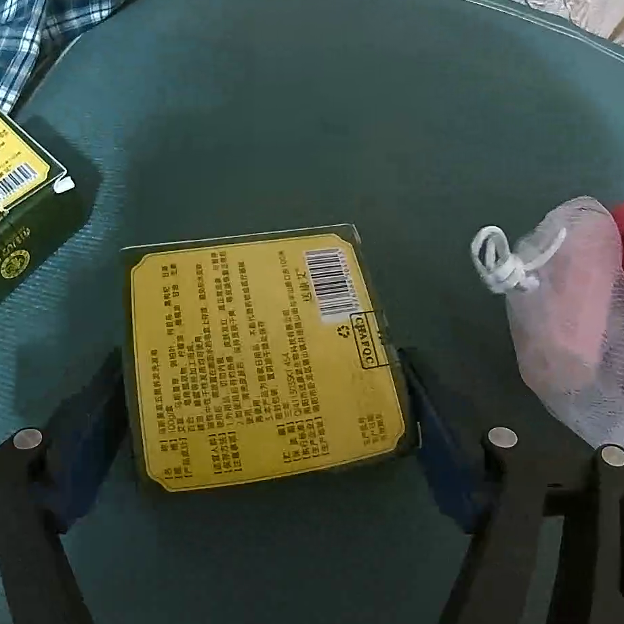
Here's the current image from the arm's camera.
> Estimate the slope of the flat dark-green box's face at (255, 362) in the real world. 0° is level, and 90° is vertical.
3 deg
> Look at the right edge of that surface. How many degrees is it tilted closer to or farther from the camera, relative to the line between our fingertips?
4 deg farther
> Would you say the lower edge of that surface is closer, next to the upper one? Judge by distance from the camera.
Yes
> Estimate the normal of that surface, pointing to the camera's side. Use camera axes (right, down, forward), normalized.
x=0.17, y=-0.38, z=-0.91
